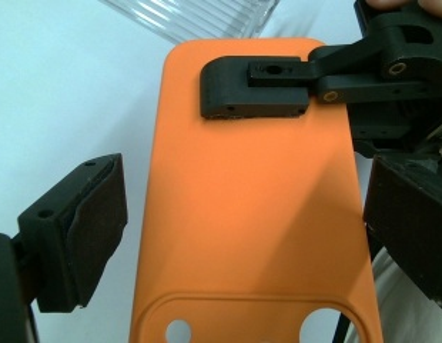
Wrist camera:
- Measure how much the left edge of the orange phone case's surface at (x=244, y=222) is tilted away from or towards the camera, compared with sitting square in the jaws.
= 1° away
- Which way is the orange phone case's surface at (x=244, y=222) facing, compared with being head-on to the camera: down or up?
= up
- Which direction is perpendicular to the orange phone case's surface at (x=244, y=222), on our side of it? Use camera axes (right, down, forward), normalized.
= x=-0.04, y=-0.40, z=-0.92
